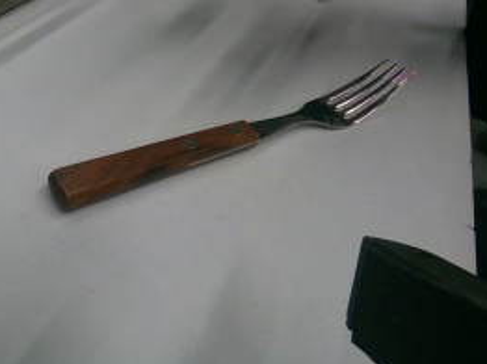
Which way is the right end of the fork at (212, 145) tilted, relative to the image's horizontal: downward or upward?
upward

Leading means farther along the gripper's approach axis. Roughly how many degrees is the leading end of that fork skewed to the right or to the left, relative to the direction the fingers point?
to the right by 61°

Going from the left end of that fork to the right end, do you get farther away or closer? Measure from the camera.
farther away

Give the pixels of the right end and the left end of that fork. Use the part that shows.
(415, 86) and (51, 193)

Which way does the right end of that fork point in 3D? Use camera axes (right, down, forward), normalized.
(0.70, -0.25, 0.67)

